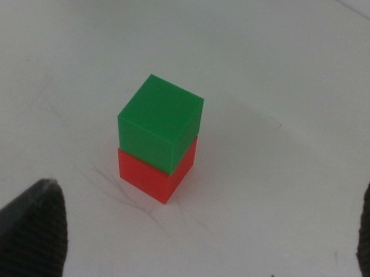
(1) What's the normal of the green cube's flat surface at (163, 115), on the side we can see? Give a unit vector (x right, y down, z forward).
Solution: x=0.09, y=-0.52, z=-0.85
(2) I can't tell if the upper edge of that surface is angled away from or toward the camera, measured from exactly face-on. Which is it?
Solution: away
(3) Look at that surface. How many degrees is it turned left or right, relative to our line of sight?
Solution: 4° right
